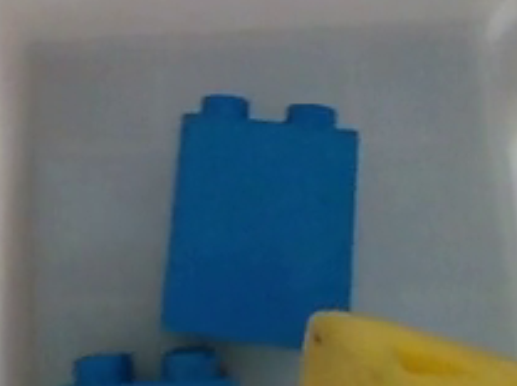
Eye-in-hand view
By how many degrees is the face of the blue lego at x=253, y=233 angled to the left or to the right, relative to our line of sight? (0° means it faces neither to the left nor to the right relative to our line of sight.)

Right by 6°

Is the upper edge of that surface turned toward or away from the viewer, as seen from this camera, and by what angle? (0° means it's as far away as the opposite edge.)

Away by 5°

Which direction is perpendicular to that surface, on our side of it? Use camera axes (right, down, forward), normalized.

[0.11, -0.13, -0.99]

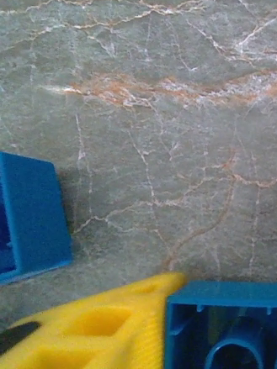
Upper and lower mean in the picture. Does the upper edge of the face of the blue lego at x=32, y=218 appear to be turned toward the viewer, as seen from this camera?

No

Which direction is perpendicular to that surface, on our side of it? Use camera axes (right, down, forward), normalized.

[0.86, -0.30, -0.41]

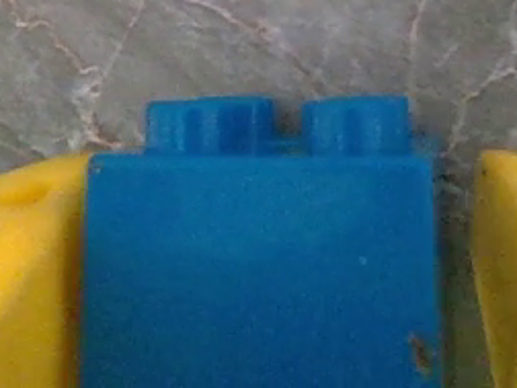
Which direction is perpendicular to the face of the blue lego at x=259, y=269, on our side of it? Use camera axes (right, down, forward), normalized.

[-0.10, 0.21, -0.97]

